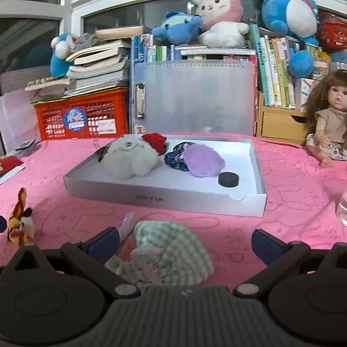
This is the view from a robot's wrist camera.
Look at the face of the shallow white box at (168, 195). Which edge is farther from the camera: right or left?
left

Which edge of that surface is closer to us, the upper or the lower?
upper

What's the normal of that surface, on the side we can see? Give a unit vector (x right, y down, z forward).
[-0.25, 0.46, -0.85]

